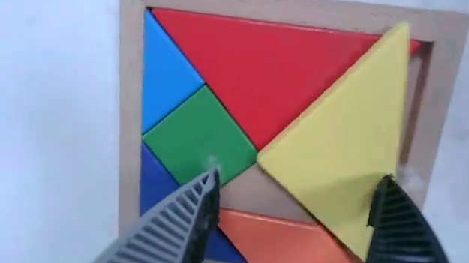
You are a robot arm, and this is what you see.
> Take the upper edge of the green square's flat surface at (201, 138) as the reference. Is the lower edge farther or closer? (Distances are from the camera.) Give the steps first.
Normal (right, down, forward): [-0.16, 0.25, -0.95]
Result: farther
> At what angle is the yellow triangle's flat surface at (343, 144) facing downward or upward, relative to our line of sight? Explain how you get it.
Normal (right, down, forward): [-0.05, 0.32, -0.95]
Result: downward by 21 degrees
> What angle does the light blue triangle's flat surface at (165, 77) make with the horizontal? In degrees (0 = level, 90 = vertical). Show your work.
Normal (right, down, forward): [-0.21, 0.23, -0.95]
Up: [-0.17, 0.23, -0.96]
Result: 2 degrees
